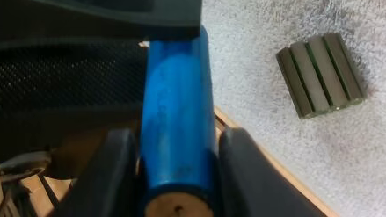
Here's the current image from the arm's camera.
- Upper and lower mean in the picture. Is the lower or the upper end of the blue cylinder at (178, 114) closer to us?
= Lower.
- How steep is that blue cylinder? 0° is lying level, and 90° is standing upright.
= 39 degrees.
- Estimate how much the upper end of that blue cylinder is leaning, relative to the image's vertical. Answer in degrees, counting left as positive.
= 0
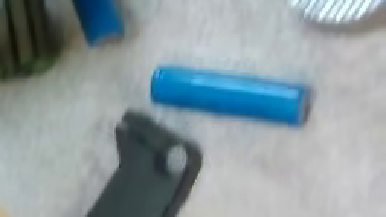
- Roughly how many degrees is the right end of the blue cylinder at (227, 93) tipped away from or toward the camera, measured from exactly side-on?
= 19 degrees toward.
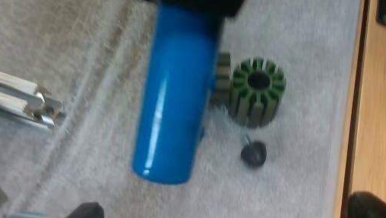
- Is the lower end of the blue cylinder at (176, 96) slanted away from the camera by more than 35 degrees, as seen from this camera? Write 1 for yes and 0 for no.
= 0
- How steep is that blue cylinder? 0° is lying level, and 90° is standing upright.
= 46 degrees.
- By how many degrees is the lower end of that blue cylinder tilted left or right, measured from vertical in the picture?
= 9 degrees left.
